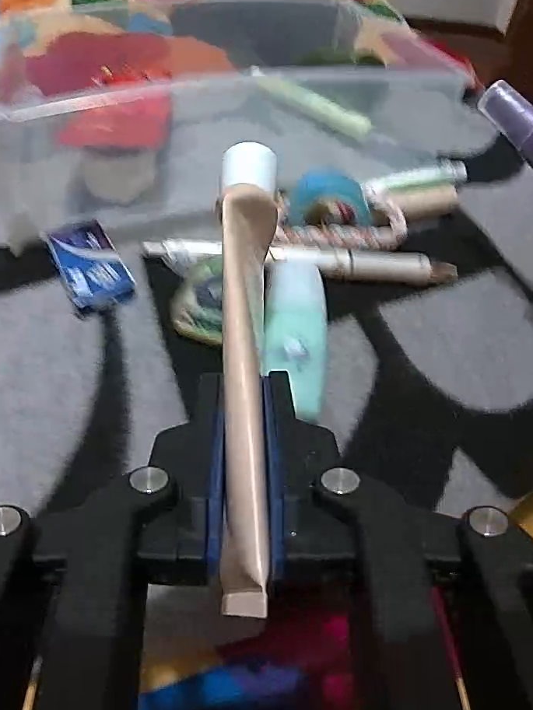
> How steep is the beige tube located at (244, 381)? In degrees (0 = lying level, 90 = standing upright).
2 degrees
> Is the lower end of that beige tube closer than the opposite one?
Yes
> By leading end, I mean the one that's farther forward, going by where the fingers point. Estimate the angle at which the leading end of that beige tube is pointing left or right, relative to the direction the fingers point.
Right by 1 degree
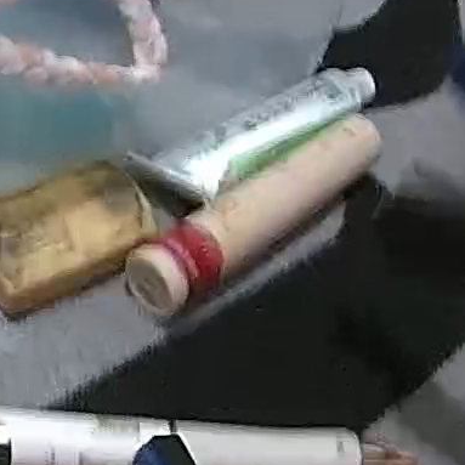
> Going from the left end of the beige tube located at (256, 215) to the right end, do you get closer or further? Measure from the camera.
Further
